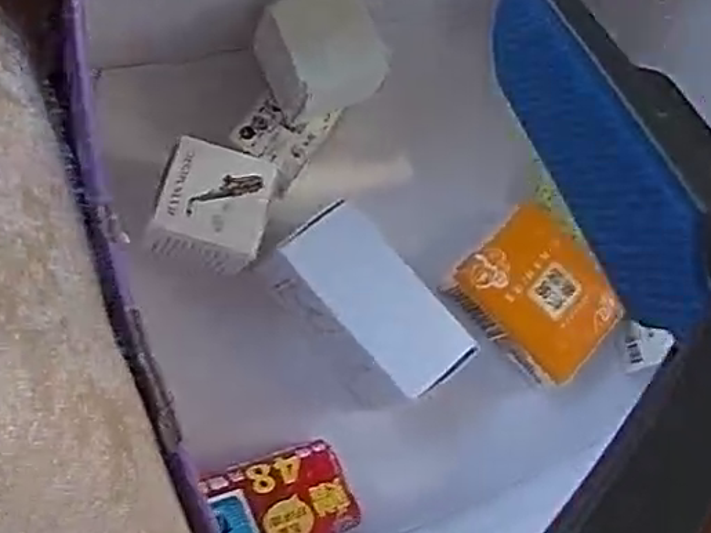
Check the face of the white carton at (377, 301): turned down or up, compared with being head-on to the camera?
Up.

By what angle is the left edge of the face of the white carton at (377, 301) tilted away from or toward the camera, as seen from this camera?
Toward the camera by 23°.

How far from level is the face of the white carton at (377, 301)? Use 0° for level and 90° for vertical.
1°.

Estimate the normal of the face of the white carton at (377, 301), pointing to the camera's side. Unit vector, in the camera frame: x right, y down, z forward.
[0.36, -0.22, -0.91]

